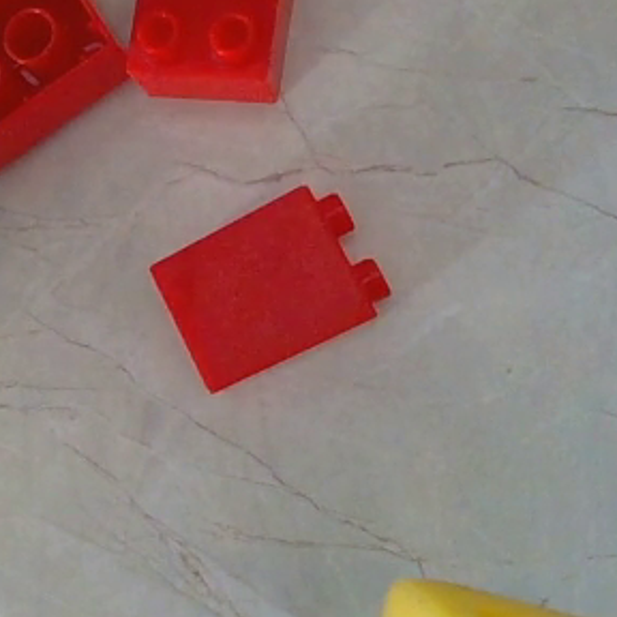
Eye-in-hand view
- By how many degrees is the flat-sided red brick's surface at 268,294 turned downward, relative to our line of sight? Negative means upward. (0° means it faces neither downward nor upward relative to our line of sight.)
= -5
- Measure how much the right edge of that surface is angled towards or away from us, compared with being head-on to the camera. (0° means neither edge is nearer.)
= 7° towards
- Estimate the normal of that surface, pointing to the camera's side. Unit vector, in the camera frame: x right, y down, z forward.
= (-0.09, -0.07, -0.99)
